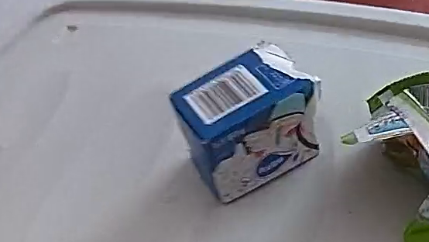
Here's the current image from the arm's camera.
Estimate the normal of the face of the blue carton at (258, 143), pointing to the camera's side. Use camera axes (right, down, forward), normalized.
(0.42, 0.49, -0.76)
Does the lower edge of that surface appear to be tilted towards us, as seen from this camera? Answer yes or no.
No
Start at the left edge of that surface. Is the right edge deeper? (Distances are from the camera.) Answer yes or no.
Yes
